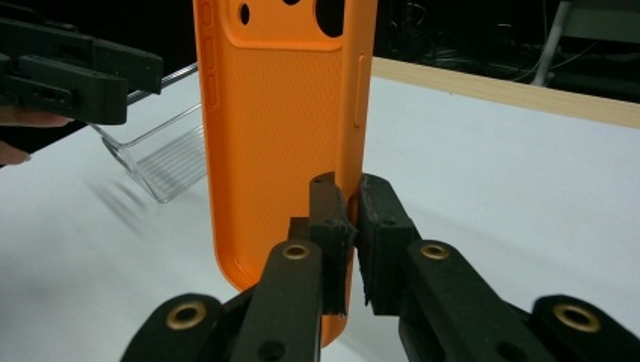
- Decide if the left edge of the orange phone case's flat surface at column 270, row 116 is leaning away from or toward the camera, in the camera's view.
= Away.
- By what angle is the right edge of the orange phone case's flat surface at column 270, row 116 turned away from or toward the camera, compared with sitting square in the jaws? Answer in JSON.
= {"direction": "toward", "degrees": 35}
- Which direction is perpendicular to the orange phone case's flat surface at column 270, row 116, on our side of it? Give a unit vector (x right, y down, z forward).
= x=-0.57, y=0.25, z=-0.79
